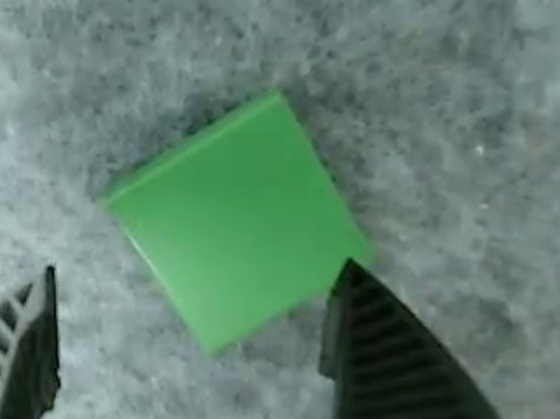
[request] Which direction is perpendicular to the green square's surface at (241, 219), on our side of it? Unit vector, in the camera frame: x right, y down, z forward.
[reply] (0.19, 0.29, -0.94)
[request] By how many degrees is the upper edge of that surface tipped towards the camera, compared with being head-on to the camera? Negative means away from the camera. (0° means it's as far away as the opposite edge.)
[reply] 18
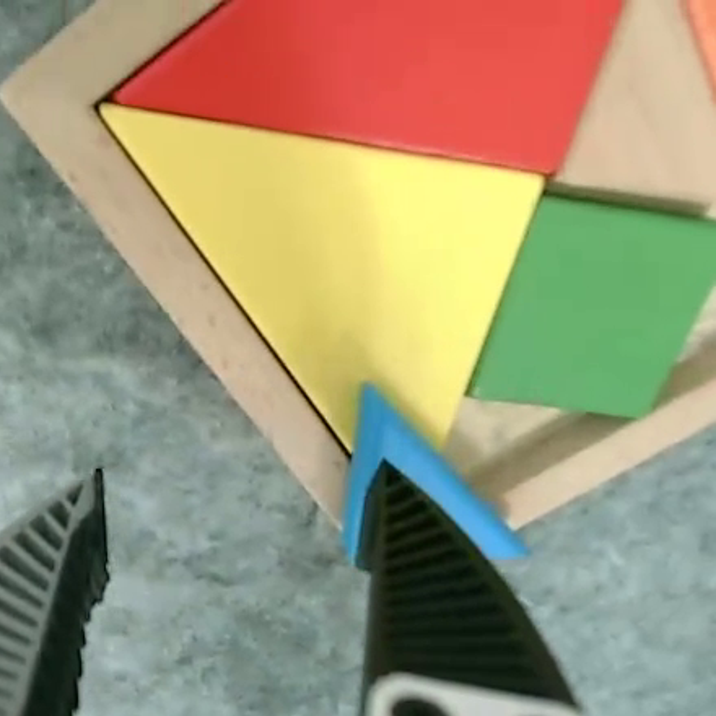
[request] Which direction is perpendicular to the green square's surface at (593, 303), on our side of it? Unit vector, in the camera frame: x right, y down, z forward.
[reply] (0.22, 0.44, -0.87)
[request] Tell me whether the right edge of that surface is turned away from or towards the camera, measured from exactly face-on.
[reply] Away from the camera
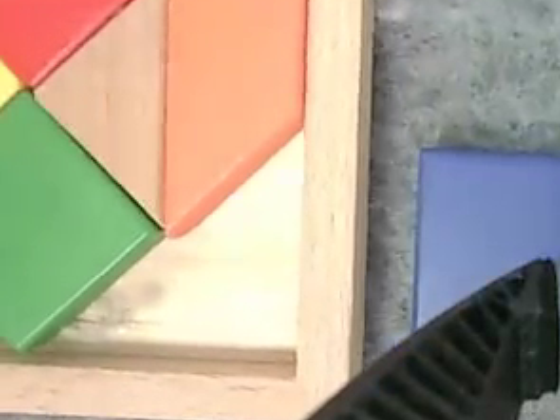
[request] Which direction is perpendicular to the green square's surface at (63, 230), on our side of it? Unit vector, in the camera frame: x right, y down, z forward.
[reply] (-0.39, 0.11, -0.91)
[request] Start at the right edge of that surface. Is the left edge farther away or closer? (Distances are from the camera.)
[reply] Farther away
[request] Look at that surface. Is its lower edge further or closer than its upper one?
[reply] Further
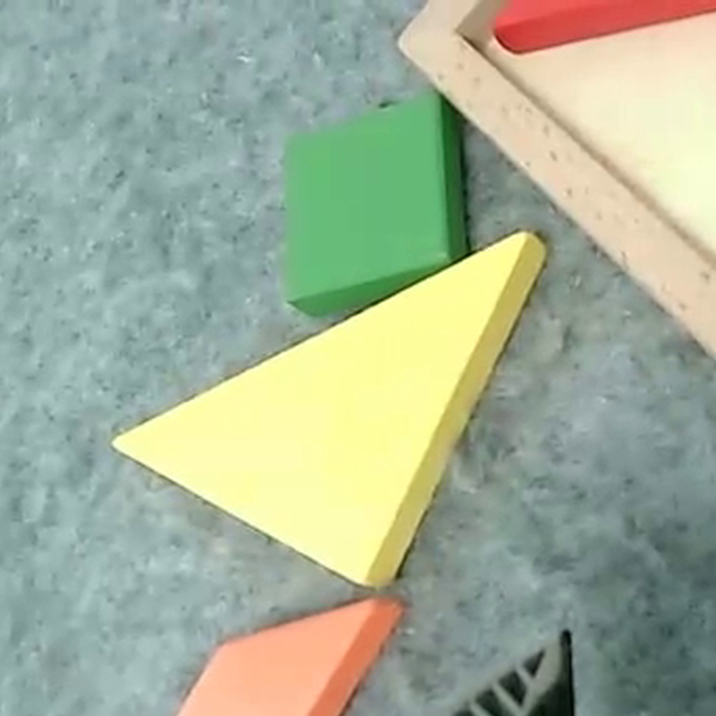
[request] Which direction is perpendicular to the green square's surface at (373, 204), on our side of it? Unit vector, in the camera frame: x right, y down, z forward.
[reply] (-0.58, -0.31, -0.75)
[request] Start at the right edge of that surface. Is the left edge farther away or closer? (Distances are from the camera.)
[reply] Farther away
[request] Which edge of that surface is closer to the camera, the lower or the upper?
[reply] The lower edge
